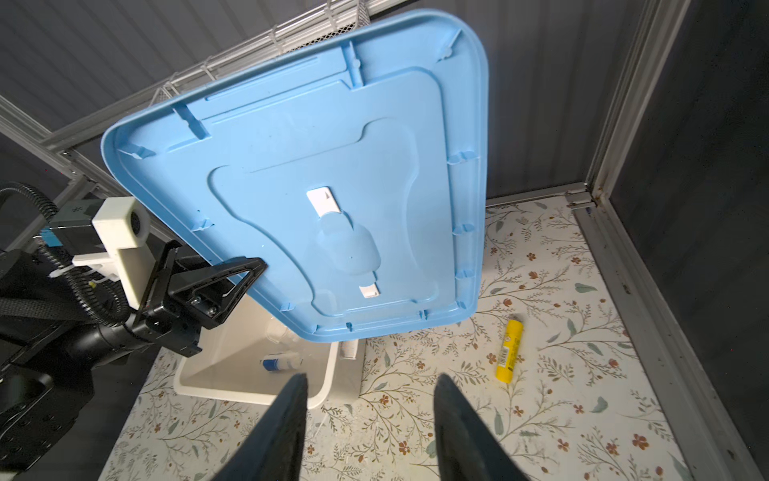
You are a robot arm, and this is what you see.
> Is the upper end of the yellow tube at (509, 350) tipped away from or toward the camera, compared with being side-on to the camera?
Away.
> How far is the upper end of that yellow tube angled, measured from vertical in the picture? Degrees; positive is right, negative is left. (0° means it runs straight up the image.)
14
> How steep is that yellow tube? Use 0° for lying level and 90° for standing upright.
0 degrees.
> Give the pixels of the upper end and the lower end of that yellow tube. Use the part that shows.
(516, 320) and (501, 381)
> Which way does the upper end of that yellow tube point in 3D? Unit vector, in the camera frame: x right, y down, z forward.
x=0.43, y=-0.80, z=0.41
